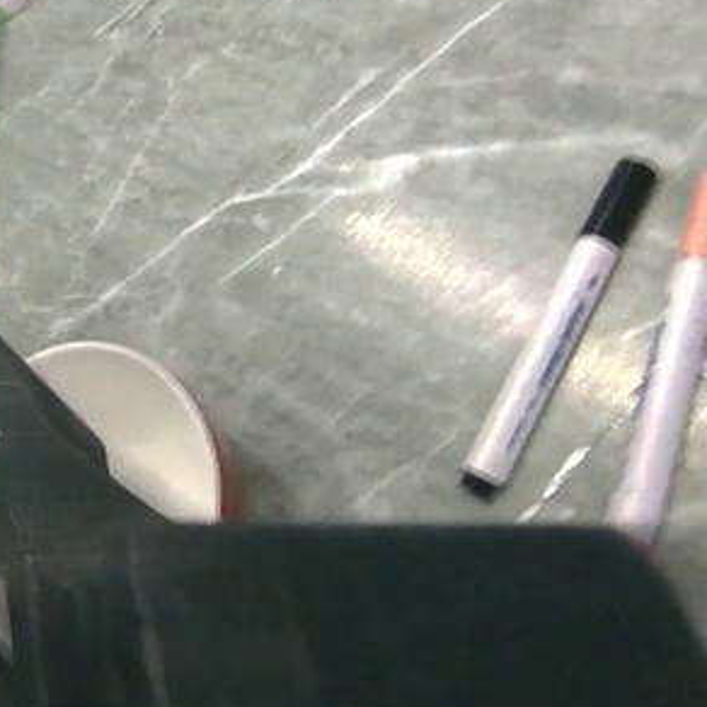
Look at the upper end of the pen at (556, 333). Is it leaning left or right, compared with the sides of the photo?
Right
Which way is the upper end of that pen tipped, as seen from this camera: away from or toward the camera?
Away from the camera
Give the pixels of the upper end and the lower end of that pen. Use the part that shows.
(641, 161) and (475, 496)
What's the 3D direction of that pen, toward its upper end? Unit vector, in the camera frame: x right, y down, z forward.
x=0.43, y=-0.90, z=0.08
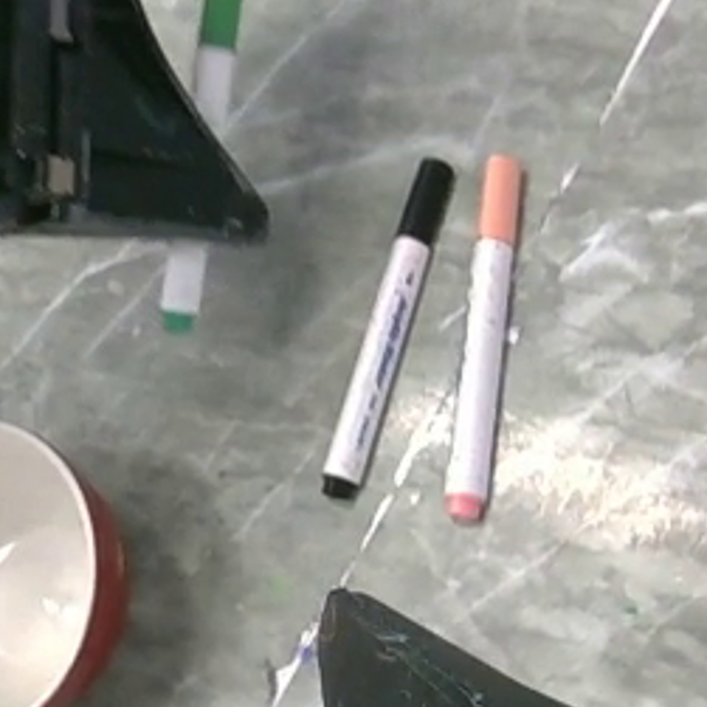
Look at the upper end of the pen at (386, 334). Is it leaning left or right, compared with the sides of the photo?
Right
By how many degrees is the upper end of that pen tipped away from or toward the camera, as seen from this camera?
Away from the camera by 16 degrees
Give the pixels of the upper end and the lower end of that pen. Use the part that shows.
(440, 161) and (334, 498)
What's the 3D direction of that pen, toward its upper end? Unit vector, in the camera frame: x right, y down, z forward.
x=0.27, y=-0.93, z=0.24
